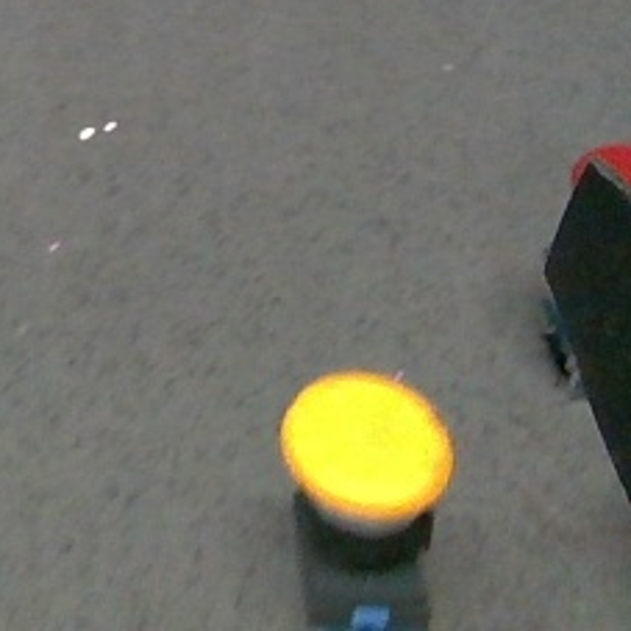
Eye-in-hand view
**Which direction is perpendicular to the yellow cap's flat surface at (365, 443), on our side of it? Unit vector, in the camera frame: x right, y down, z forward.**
[0.06, -0.63, -0.78]

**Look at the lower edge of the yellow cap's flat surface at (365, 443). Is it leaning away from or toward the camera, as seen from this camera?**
toward

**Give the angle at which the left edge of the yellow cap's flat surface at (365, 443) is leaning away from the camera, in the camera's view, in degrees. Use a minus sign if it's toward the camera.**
-6

